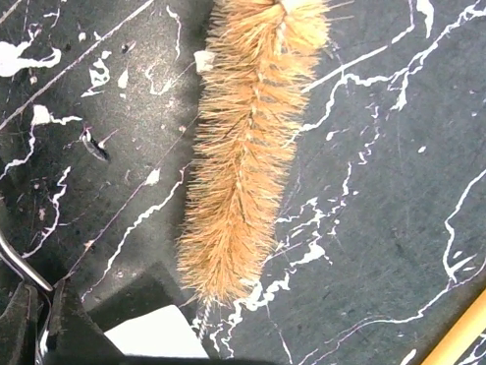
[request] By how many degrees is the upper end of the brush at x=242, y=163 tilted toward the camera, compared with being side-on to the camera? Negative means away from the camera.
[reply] 19
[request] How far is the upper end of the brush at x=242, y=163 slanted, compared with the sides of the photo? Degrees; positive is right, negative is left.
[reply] 11
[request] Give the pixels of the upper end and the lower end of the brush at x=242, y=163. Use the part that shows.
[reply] x=273, y=0 and x=215, y=304
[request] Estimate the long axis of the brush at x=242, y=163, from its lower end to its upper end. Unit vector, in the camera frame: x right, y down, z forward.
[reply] x=0.15, y=-0.93, z=-0.34
